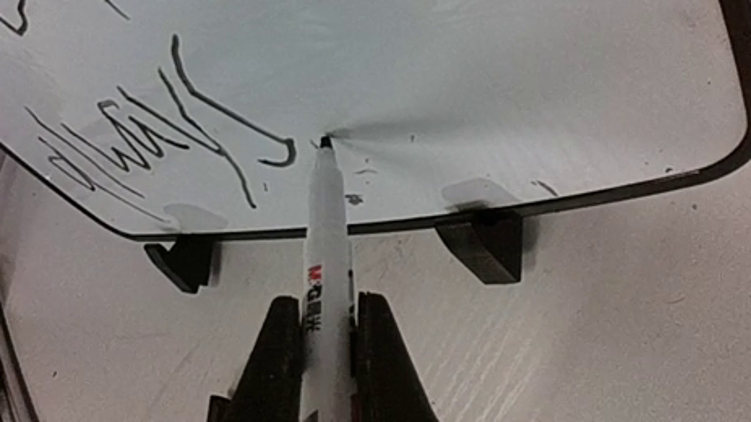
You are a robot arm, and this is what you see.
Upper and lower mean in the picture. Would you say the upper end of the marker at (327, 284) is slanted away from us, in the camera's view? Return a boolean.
true
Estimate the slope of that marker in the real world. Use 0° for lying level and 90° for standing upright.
29°
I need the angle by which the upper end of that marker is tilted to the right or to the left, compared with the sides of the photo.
1° right
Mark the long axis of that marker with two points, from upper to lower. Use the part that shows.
(329, 146) and (326, 421)
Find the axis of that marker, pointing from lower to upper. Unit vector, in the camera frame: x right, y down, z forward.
[-0.07, -0.60, 0.80]
